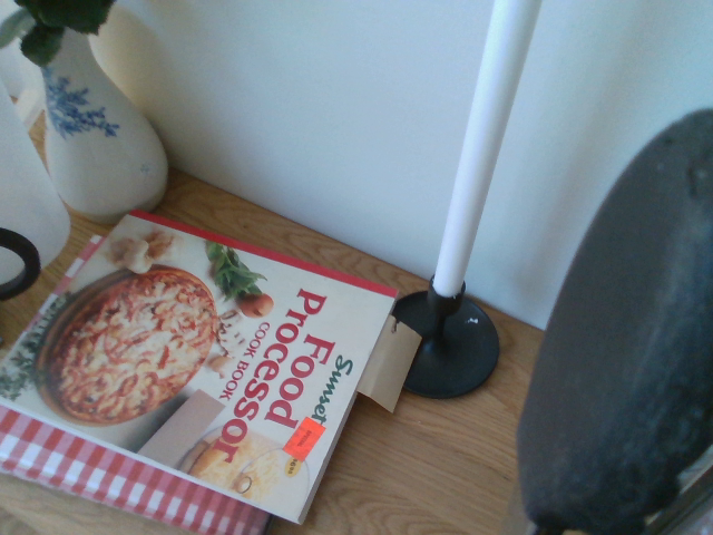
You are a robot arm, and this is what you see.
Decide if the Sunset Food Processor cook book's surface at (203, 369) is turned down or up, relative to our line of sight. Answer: Up
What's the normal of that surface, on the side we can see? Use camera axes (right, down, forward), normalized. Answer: [-0.02, -0.56, -0.83]
